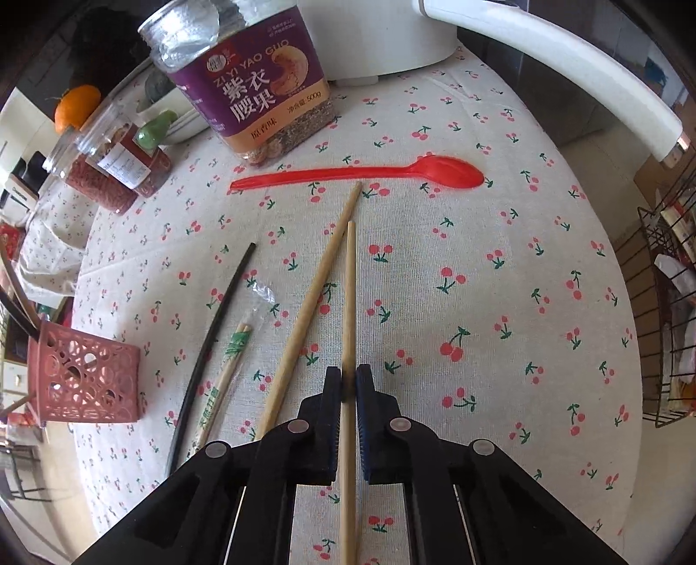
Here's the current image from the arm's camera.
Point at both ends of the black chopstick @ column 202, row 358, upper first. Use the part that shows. column 254, row 243 and column 169, row 477
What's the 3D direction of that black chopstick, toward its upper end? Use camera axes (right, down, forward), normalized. x=0.39, y=-0.89, z=0.24
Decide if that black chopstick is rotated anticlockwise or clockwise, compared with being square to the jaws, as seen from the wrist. clockwise
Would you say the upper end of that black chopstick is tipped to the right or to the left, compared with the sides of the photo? right
